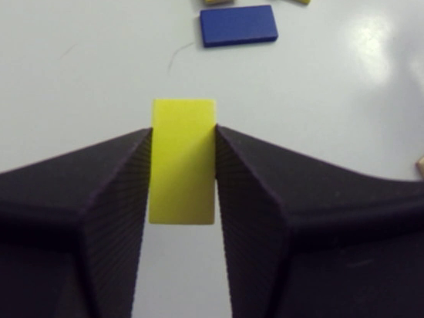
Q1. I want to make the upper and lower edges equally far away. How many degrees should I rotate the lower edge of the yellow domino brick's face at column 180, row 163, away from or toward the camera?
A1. Turn it toward the camera by 3°.

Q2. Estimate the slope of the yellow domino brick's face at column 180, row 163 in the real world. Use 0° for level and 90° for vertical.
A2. 10°.

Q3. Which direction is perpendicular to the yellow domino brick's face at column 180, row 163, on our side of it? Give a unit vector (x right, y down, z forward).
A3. x=0.10, y=0.04, z=-0.99

